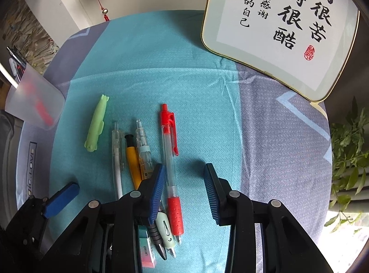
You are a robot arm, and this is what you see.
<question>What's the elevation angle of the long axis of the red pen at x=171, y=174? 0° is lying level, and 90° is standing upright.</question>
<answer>2 degrees</answer>
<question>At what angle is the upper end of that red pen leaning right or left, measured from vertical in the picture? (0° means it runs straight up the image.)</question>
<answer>5 degrees left</answer>
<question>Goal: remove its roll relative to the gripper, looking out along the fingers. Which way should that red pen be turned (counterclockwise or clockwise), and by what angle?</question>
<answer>turn it 6 degrees clockwise</answer>
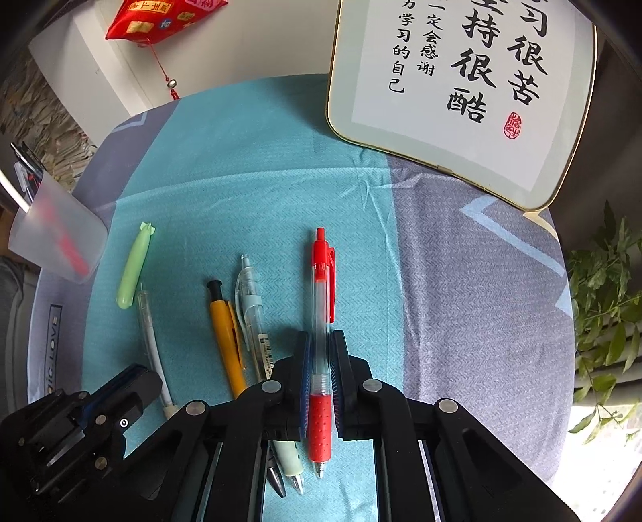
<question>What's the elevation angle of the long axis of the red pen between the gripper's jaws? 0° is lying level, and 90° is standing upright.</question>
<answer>5 degrees</answer>
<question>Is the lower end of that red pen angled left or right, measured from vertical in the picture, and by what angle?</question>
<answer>1 degree left</answer>
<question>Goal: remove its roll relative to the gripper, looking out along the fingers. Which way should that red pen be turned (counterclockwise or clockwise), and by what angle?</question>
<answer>turn it 2 degrees counterclockwise</answer>
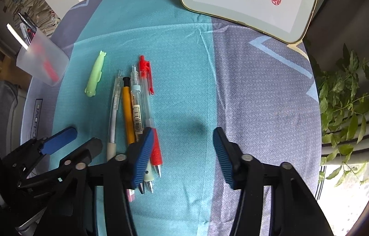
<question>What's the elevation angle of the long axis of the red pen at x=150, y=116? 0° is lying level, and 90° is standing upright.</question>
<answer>1 degree</answer>
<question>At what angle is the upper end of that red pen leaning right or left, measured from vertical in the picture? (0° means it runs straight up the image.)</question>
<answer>8 degrees left</answer>
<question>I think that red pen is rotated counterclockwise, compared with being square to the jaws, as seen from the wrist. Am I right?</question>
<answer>yes</answer>
